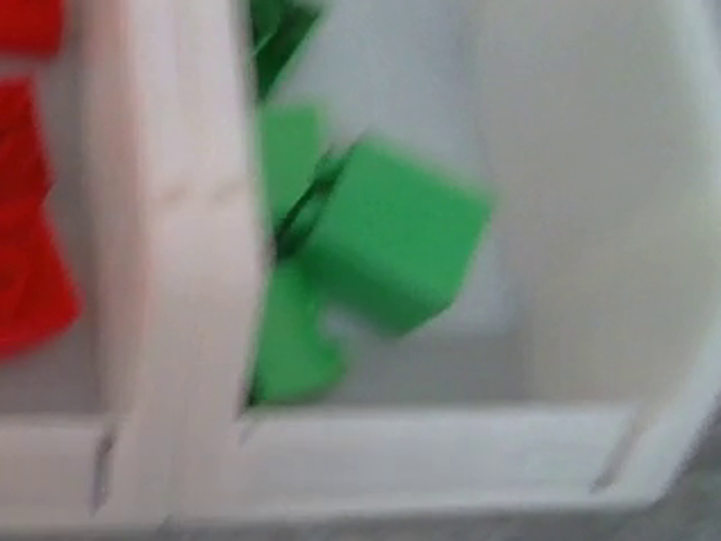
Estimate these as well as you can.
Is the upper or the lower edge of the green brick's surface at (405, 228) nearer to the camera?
Lower
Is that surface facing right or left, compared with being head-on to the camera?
Right
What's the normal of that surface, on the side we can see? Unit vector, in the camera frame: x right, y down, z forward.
[0.39, -0.31, -0.86]
